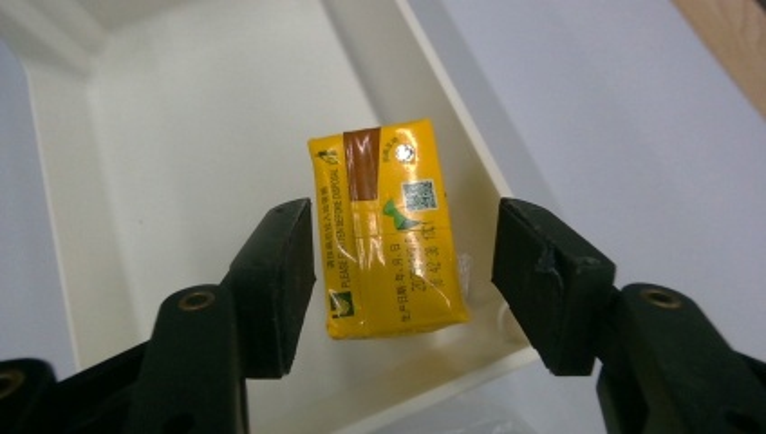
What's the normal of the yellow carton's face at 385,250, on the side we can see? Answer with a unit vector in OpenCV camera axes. (-0.19, -0.19, -0.96)
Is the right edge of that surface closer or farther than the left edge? closer
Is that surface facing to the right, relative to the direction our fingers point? no
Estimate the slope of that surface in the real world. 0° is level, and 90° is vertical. 10°
